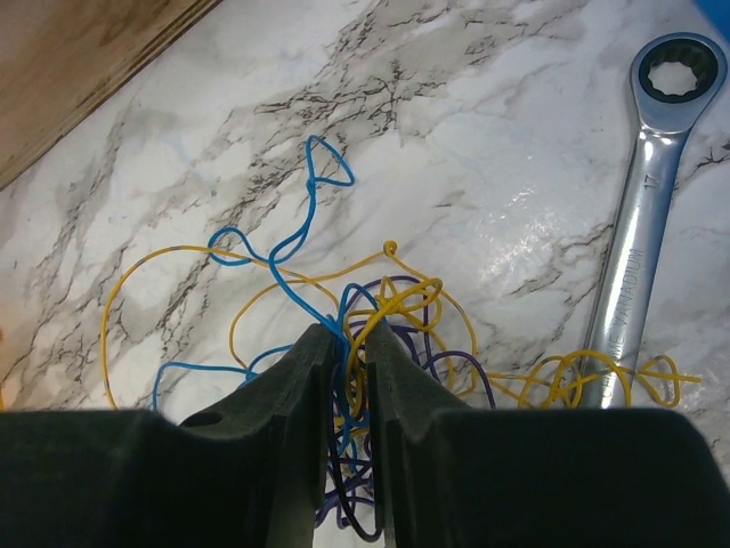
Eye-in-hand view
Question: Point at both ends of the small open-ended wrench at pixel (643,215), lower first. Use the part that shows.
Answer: (607,372) and (685,33)

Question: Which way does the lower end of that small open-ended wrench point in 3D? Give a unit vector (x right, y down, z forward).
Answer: x=-0.23, y=0.97, z=-0.01

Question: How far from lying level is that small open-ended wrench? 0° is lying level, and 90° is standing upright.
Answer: 2 degrees

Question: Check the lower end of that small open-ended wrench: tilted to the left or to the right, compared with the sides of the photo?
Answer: Left

